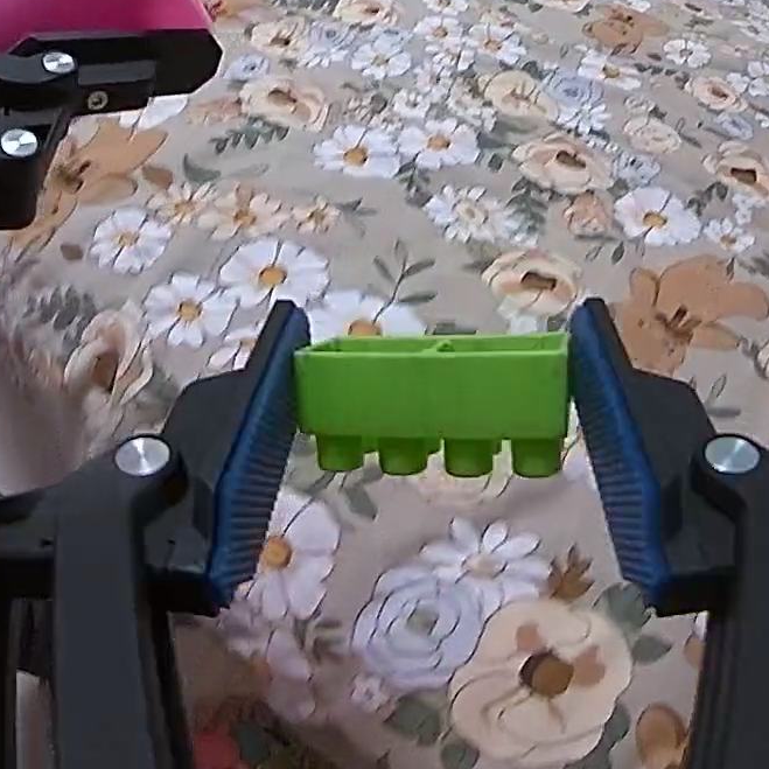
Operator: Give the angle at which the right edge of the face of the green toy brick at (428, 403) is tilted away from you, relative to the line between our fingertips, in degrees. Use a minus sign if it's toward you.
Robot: -10
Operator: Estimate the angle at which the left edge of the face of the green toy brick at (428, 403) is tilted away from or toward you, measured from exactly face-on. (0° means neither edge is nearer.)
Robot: Away by 12°.
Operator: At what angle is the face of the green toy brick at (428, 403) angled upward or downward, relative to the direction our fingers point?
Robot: Up by 16°.
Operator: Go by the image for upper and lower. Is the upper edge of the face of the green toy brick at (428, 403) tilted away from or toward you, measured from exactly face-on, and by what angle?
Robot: Toward by 19°.
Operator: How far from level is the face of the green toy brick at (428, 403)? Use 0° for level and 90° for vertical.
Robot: 57°.
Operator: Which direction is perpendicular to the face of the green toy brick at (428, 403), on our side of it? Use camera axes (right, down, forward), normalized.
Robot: [-0.26, 0.30, -0.92]
